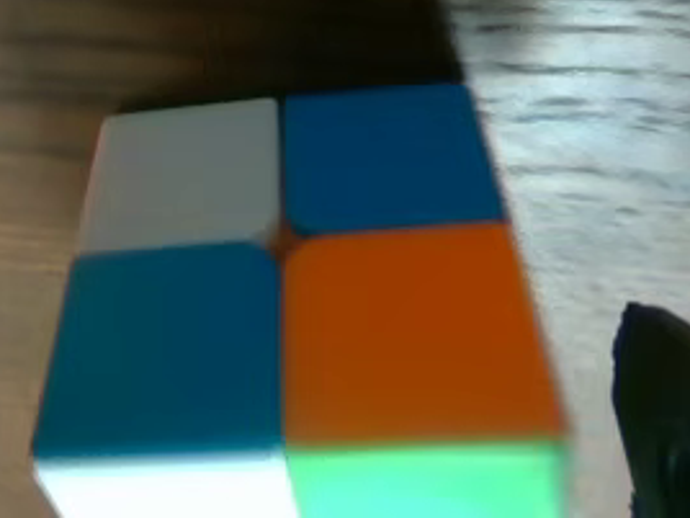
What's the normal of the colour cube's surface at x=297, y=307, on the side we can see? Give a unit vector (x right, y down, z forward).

x=-0.06, y=-0.62, z=-0.78

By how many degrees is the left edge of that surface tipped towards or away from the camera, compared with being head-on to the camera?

7 degrees away from the camera

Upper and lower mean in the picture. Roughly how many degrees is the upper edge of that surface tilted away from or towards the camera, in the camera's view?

35 degrees away from the camera

